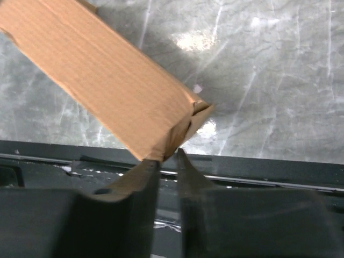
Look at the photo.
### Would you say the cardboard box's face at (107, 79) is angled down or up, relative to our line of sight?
up

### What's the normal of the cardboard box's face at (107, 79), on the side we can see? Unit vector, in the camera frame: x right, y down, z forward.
x=-0.06, y=-0.17, z=-0.98

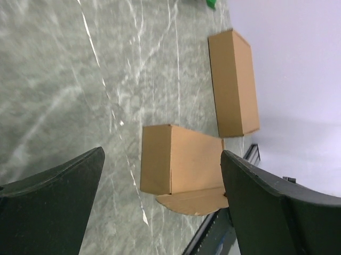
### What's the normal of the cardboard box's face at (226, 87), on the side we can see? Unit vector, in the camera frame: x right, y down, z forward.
x=-0.52, y=0.08, z=-0.85

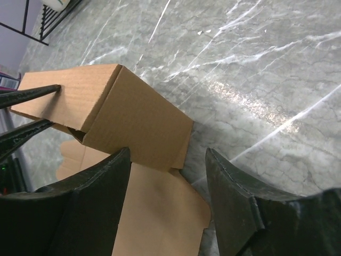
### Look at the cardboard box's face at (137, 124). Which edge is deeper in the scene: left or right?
the right edge

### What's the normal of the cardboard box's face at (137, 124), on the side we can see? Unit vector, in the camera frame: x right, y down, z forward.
x=0.71, y=0.27, z=-0.65

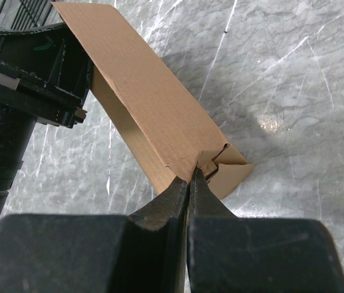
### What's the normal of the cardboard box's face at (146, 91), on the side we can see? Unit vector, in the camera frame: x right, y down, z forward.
x=0.26, y=-0.59, z=-0.76

